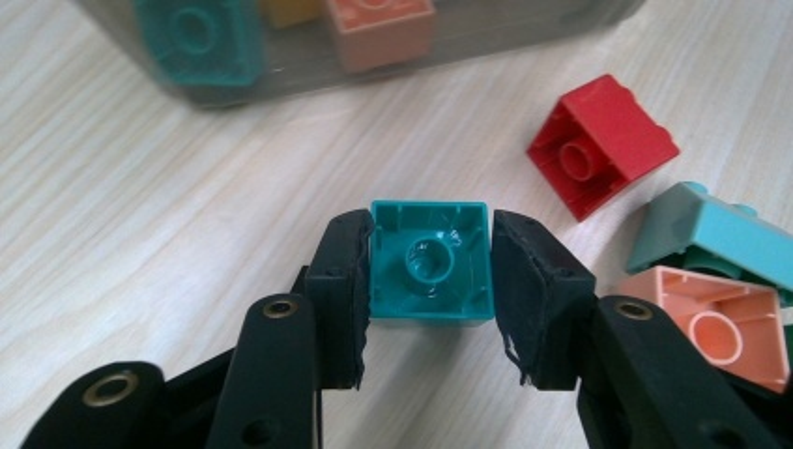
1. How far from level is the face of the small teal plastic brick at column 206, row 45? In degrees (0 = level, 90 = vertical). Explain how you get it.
Normal (right, down, forward): x=0.23, y=0.93, z=-0.29
Up: x=0.02, y=-0.34, z=-0.94
Result: 88°.
